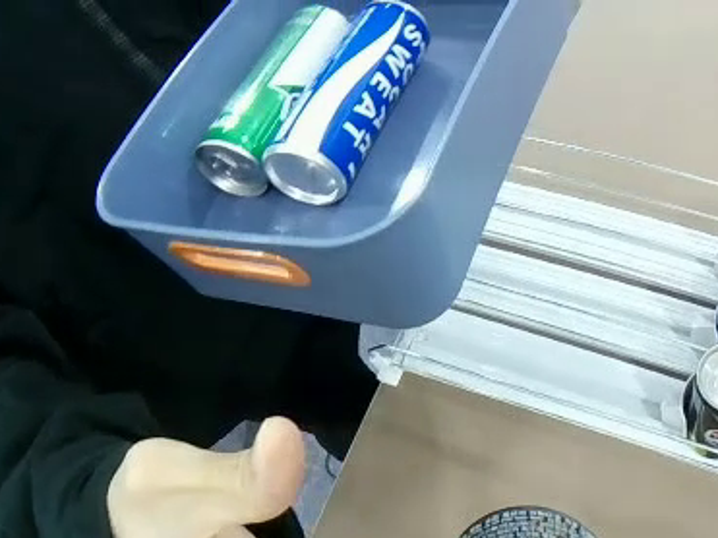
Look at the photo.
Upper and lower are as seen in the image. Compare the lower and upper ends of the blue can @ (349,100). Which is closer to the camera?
Lower
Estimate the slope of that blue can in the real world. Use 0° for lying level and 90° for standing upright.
1 deg
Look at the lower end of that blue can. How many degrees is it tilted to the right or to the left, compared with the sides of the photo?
Left by 33 deg
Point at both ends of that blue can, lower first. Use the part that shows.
(291,197) and (412,7)
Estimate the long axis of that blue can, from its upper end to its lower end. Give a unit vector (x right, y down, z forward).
[-0.40, 0.84, -0.37]
